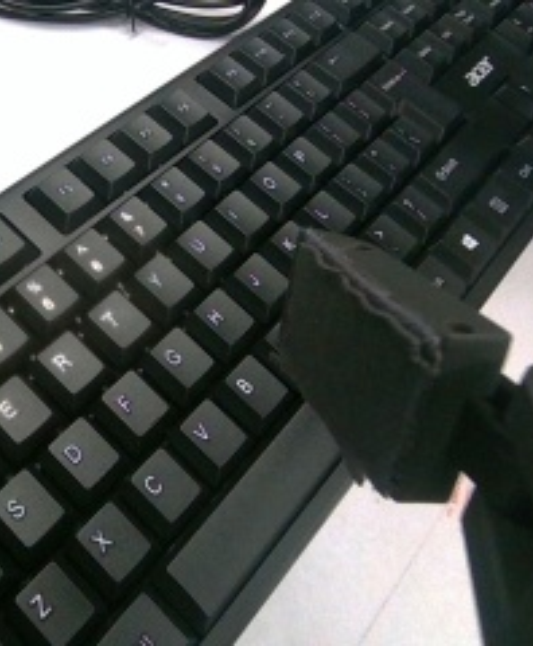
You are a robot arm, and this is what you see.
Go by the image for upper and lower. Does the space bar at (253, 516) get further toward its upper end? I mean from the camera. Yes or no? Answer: Yes
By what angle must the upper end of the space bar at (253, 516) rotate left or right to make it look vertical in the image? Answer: Turn it left by 37°
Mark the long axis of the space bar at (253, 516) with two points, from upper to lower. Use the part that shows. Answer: (326, 419) and (178, 614)
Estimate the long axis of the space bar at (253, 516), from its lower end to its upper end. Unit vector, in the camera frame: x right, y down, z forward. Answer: (0.52, -0.60, 0.61)
